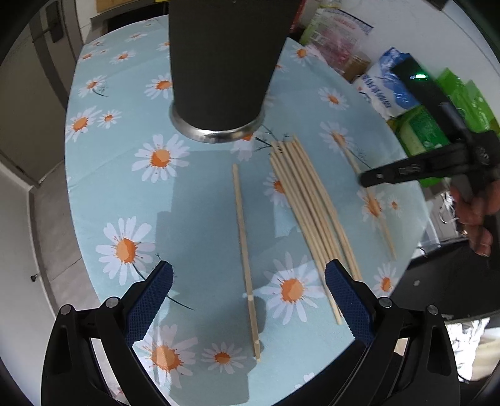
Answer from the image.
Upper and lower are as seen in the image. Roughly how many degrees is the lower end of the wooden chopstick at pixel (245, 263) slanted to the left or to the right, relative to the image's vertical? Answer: to the right by 7°
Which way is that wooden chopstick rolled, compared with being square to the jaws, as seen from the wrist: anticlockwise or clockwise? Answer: anticlockwise
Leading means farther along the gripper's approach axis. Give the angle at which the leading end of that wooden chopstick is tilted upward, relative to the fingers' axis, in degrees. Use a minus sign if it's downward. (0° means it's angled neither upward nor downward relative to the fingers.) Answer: 58
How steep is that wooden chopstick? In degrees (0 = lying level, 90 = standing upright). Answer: 0°
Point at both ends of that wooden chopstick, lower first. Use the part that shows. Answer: (259, 361) and (234, 163)
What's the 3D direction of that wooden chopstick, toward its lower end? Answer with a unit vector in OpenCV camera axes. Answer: (0.12, 0.94, -0.32)
